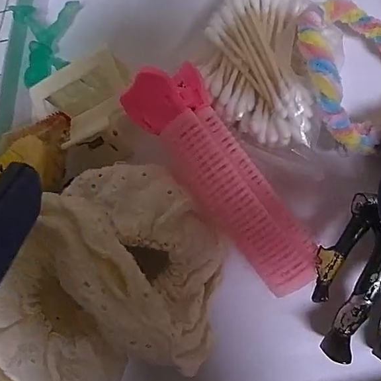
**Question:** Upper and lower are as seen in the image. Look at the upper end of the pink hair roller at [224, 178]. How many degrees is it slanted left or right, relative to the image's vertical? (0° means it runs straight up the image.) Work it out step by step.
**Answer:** Ends: upper [148, 65]; lower [303, 287]
Result: Left by 35 degrees

